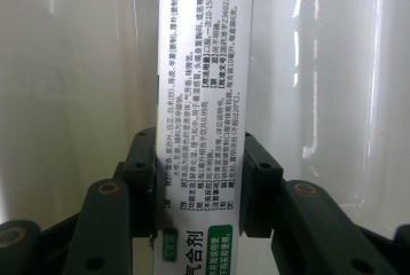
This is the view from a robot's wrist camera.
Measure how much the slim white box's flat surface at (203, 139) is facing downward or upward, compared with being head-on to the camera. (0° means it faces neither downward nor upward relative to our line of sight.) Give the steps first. Normal (right, down, forward): x=0.14, y=0.09, z=-0.99
Result: Downward by 6 degrees
